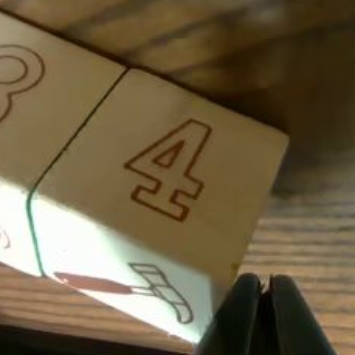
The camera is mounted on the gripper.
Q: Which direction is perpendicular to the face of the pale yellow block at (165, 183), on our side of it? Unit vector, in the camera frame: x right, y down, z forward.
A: (0.07, -0.45, -0.89)
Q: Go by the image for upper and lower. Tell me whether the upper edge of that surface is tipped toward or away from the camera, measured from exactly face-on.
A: away
